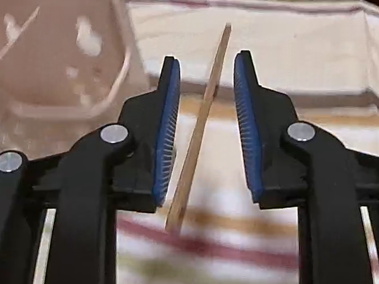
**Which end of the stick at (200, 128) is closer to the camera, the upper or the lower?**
The lower end

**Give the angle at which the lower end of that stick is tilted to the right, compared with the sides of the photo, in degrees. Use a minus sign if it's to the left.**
-16

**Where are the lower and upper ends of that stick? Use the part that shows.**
(170, 231) and (228, 23)

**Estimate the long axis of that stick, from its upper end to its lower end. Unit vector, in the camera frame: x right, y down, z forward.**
[-0.22, 0.76, -0.61]

